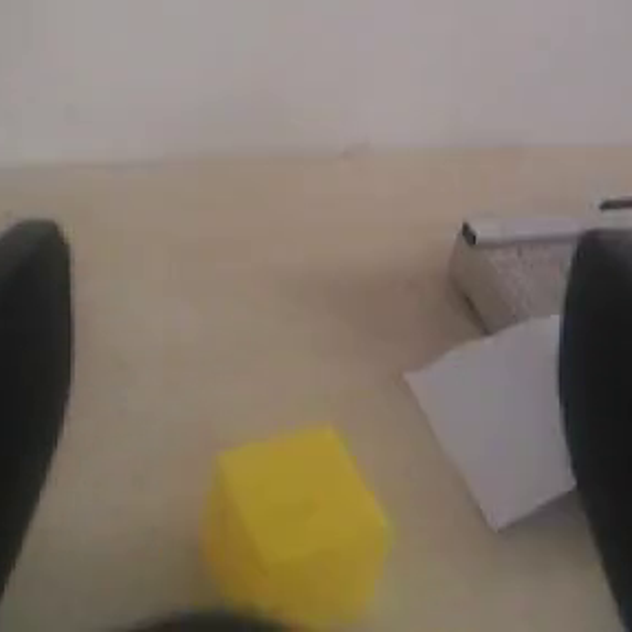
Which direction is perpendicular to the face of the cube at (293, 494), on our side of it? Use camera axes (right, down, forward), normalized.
(0.18, -0.73, -0.66)
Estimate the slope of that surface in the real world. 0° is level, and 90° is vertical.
0 degrees
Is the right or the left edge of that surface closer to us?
left
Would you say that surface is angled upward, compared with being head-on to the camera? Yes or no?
yes
